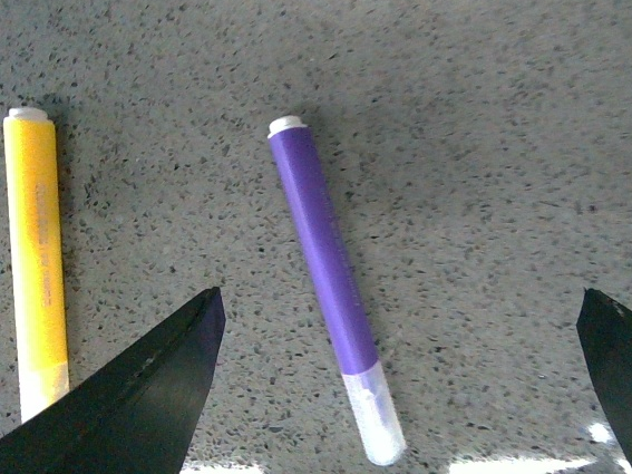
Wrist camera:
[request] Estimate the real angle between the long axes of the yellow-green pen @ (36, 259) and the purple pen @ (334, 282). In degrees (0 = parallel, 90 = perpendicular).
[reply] 14 deg
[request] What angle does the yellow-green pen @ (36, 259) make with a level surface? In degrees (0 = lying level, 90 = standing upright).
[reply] 3 deg
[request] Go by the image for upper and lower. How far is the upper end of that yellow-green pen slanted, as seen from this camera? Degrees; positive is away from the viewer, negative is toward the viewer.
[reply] -4
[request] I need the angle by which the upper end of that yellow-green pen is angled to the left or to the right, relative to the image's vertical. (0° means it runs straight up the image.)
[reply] left by 3 deg
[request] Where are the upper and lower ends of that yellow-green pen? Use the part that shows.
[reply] (28, 107) and (45, 415)
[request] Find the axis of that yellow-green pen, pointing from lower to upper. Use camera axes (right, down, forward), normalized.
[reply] [-0.05, -1.00, -0.06]
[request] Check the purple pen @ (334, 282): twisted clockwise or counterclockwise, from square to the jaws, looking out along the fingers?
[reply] CCW
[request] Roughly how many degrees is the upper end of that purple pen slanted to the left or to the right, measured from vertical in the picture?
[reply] left by 17 deg
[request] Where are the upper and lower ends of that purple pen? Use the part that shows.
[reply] (284, 117) and (389, 464)
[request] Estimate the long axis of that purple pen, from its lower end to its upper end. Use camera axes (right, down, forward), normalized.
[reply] [-0.29, -0.96, -0.02]
